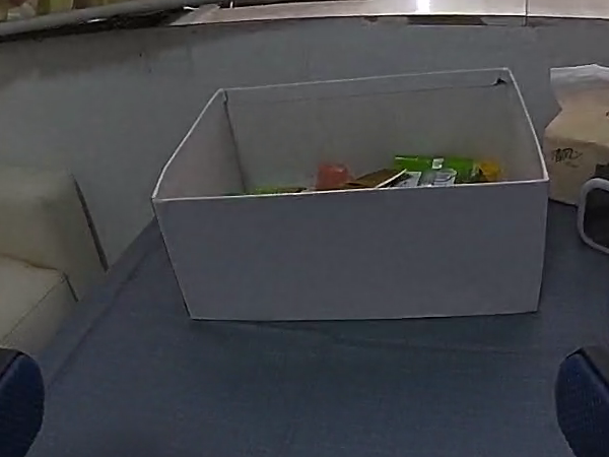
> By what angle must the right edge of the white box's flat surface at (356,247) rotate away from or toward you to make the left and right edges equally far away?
Turn it 5° away from me
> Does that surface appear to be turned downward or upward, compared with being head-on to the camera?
Down
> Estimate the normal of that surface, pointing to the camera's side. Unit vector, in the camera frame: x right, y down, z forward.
x=-0.14, y=0.58, z=-0.80
